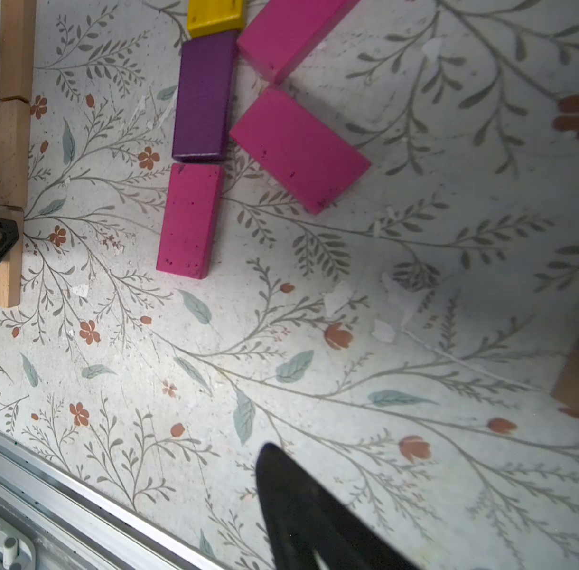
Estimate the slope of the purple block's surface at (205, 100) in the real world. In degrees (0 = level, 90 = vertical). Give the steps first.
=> Normal (right, down, forward): (0.02, 0.09, -1.00)
Up: (-0.01, 0.09, -1.00)
Result: 2°
